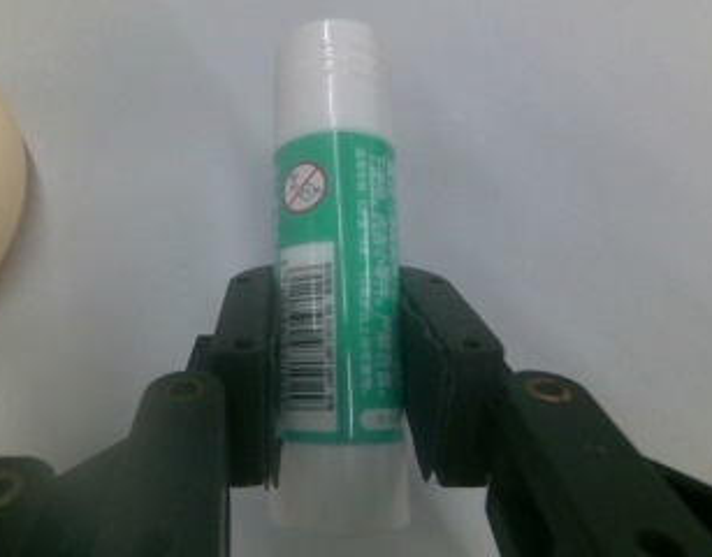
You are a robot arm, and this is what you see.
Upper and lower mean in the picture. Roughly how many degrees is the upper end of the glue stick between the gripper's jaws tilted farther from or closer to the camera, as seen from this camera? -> Farther by 17°
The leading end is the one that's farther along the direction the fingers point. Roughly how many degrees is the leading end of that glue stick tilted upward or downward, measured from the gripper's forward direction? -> Up by 59°
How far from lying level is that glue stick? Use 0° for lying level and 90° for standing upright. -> 7°
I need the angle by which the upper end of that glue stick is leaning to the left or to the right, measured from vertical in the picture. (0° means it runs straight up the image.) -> Left by 1°
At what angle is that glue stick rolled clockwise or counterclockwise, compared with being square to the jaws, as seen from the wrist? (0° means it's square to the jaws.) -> 0°
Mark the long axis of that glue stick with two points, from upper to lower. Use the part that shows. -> (329, 21) and (338, 534)
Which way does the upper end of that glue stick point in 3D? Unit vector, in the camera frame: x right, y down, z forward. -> (-0.03, -0.97, 0.22)
